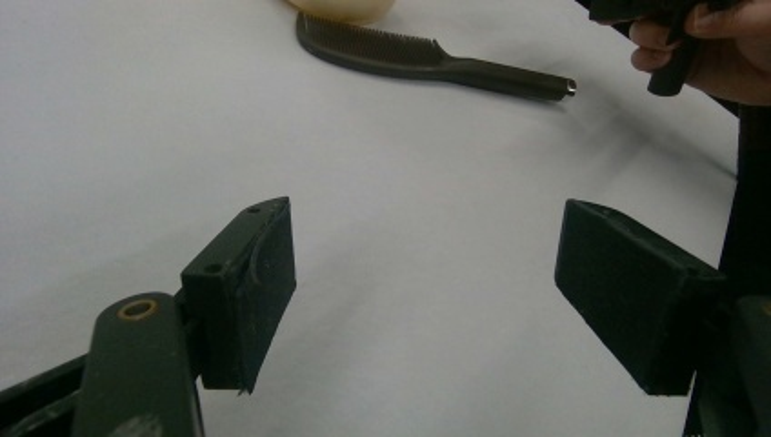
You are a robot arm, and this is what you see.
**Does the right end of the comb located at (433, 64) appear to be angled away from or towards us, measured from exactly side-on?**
away

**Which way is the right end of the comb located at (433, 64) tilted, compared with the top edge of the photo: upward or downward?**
down

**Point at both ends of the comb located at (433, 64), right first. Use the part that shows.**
(573, 95) and (295, 35)

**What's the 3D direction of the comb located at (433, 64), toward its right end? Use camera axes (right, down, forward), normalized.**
x=0.95, y=0.08, z=0.30

